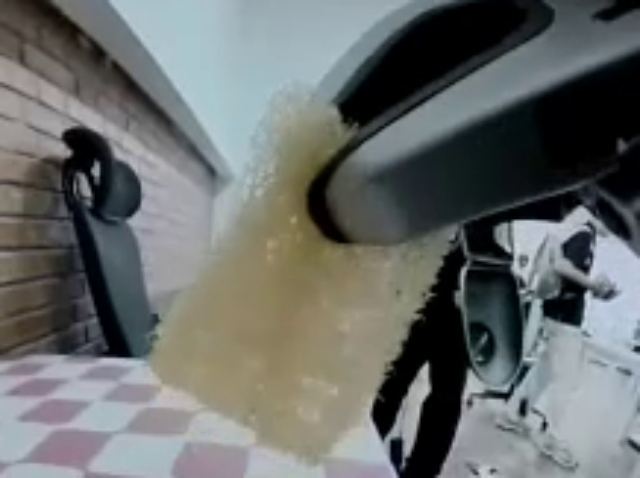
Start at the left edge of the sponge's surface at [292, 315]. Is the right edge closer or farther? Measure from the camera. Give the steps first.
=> Normal (right, down, forward): (0.35, 0.17, -0.92)
Result: Farther
